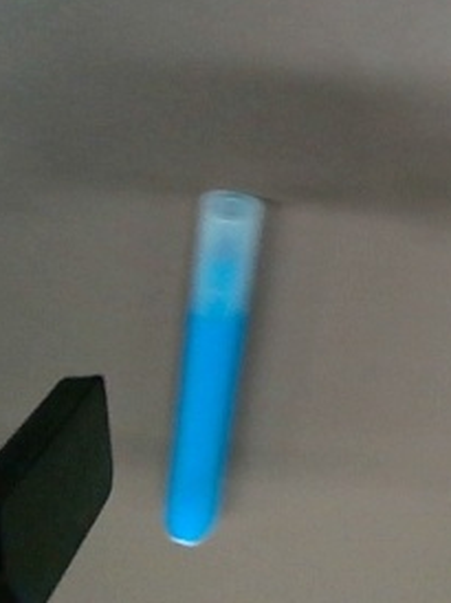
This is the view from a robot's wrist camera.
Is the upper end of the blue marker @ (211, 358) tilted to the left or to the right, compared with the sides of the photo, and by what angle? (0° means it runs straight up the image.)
7 deg to the right
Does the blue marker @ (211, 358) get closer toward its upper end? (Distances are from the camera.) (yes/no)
yes
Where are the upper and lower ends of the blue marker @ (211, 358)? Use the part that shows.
(233, 192) and (187, 544)
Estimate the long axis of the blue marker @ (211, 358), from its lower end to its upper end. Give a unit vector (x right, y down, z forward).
(0.09, -0.81, -0.58)
